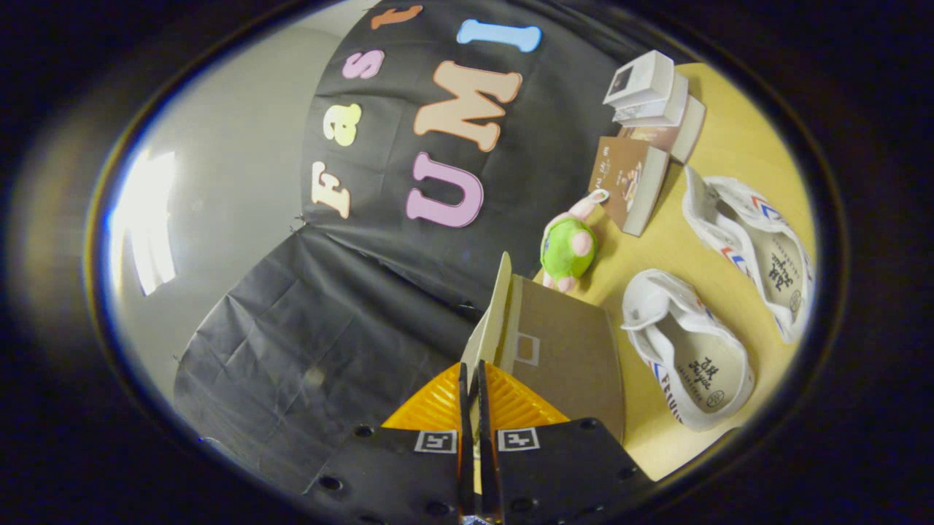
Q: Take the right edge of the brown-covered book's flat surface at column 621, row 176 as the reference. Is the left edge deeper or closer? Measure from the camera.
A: deeper
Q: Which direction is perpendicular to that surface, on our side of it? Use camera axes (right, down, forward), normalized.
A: x=-0.96, y=-0.22, z=0.17
